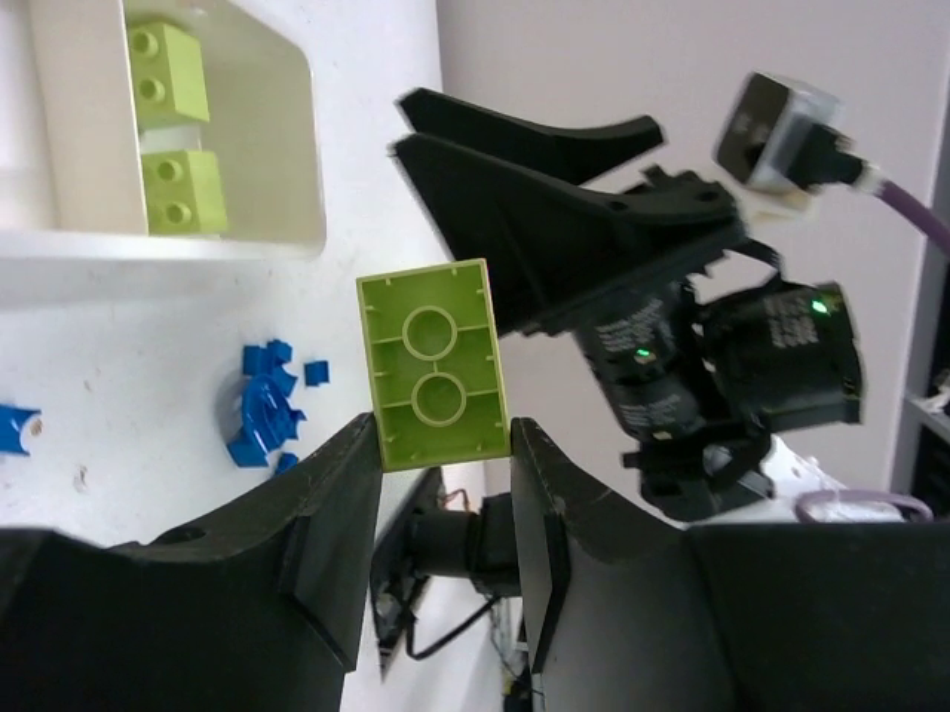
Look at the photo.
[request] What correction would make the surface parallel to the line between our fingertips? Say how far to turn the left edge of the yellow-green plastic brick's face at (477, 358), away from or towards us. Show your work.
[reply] Normal (right, down, forward): [0.00, -0.03, -1.00]
Line between the fingertips: [1.00, -0.01, -0.01]
Result: 0°.
